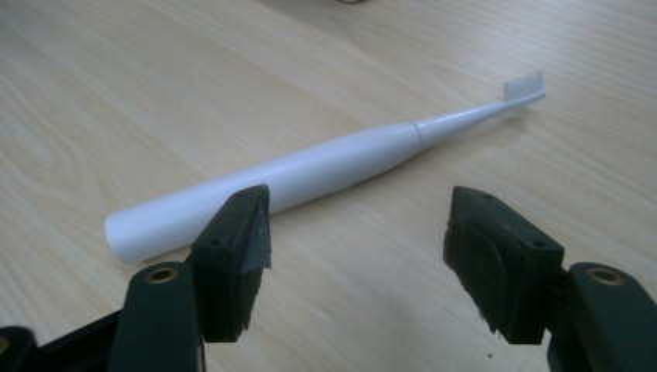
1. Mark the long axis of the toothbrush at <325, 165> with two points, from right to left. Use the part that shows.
<549, 93> and <105, 235>
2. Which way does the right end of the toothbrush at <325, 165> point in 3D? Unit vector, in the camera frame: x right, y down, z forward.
(0.93, -0.31, 0.17)
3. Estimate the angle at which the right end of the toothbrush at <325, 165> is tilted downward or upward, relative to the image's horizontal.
18 deg upward
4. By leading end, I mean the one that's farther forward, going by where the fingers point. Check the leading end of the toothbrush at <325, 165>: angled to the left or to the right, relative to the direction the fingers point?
to the right
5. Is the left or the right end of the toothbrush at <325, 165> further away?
the right end
